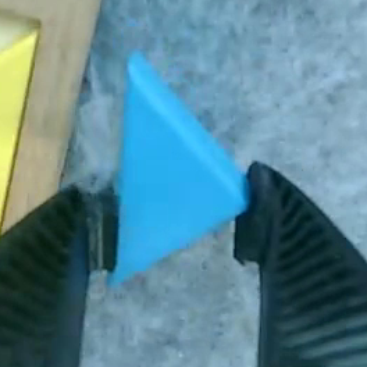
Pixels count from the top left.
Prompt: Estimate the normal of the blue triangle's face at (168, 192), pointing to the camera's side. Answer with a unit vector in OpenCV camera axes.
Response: (-0.14, 0.44, -0.89)

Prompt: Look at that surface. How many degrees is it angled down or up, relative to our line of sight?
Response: Down by 27 degrees.

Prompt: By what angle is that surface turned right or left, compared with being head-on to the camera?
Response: Left by 10 degrees.

